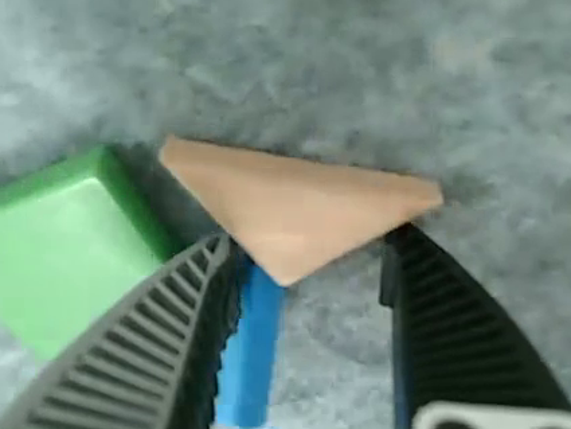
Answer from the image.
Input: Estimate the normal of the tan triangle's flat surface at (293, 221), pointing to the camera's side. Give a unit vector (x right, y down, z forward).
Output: (0.05, 0.57, -0.82)
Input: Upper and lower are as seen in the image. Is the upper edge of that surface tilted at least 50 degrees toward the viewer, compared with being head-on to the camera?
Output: Nope.
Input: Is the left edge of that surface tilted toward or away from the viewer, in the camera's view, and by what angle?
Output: Toward the viewer by 4 degrees.
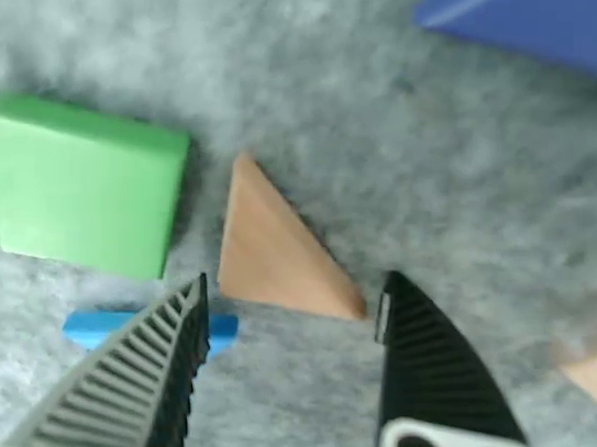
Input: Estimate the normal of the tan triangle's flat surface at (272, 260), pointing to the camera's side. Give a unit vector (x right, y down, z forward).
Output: (-0.09, 0.64, -0.77)
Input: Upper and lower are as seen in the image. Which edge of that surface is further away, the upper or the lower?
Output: The lower edge.
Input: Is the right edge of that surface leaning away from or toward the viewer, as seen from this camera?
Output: Toward the viewer.
